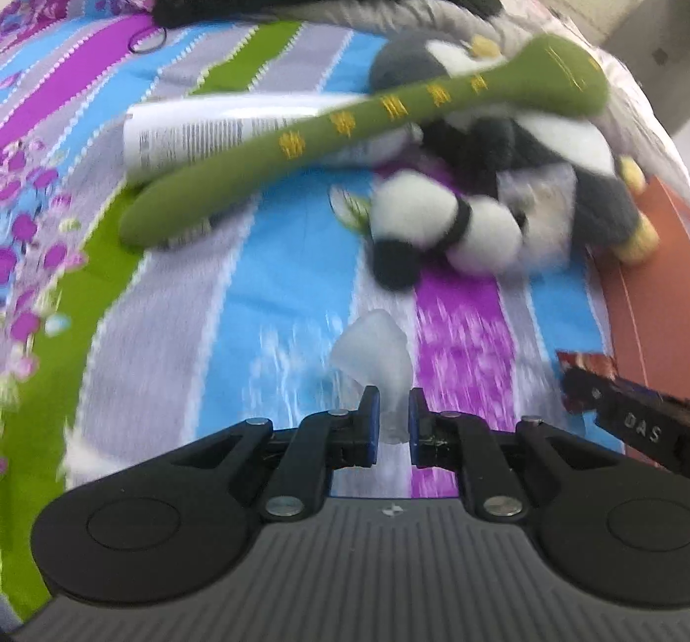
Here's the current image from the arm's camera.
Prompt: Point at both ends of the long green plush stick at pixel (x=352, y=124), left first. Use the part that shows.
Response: (x=120, y=239) and (x=604, y=70)

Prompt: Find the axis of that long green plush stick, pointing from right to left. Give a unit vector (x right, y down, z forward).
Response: [-0.87, 0.47, -0.11]

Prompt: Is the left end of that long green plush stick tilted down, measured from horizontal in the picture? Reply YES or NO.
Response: YES

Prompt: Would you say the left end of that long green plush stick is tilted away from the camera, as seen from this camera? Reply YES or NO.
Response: NO

